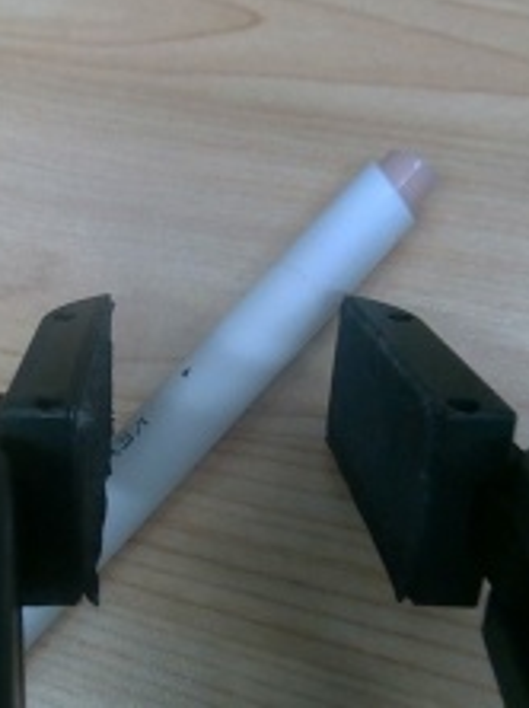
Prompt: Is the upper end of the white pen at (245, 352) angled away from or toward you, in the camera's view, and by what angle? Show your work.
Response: Ends: upper (417, 157); lower (79, 540)
Axis, lower to upper (right, down, forward): [0.65, -0.74, 0.17]
Result: Away from me by 10°.

